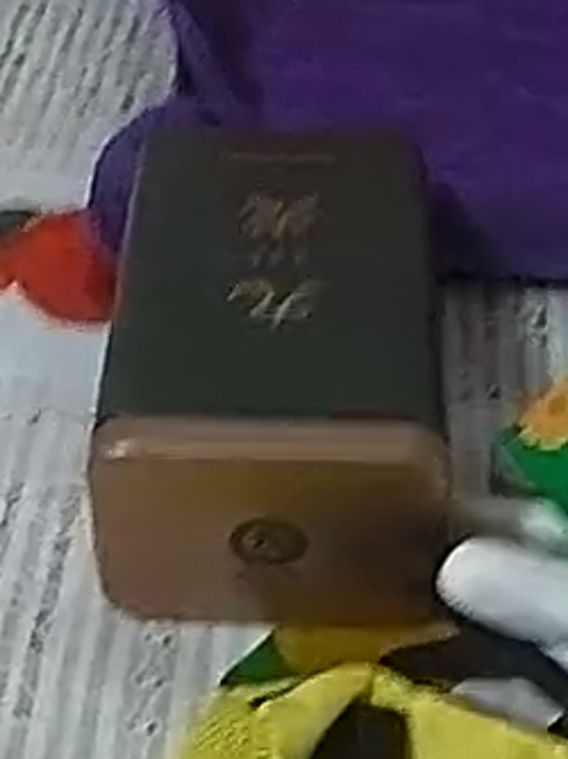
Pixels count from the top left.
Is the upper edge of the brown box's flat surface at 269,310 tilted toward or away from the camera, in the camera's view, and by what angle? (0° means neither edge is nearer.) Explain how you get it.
Normal (right, down, forward): (0.01, -0.70, -0.72)
Result: Away from the camera by 47°.

